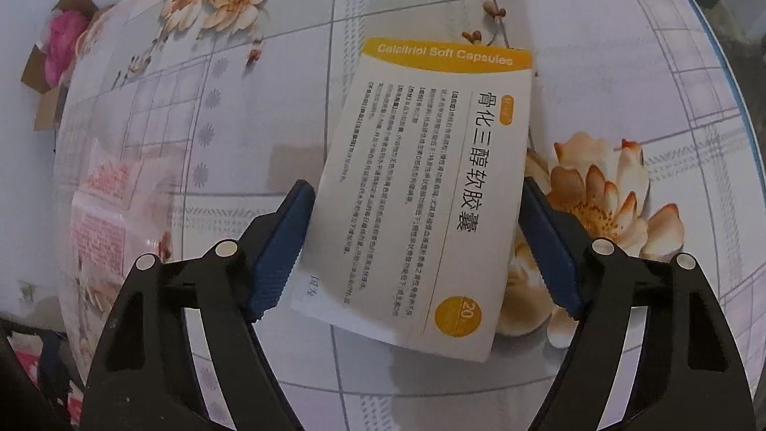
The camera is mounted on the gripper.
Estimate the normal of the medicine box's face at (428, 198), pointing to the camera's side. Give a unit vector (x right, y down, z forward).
[-0.29, -0.17, -0.94]
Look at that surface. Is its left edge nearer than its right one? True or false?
False
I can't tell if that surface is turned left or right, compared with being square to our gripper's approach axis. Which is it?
Left
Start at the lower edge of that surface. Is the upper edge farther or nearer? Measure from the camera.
Farther
